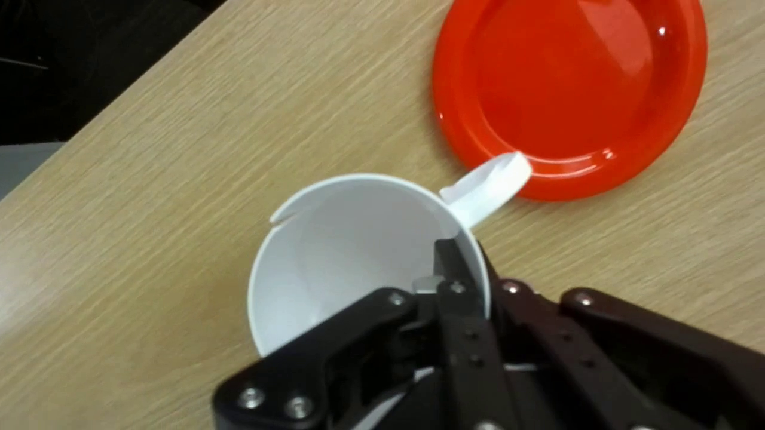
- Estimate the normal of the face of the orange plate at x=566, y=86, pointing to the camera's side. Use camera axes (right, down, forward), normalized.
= x=-0.08, y=0.18, z=-0.98
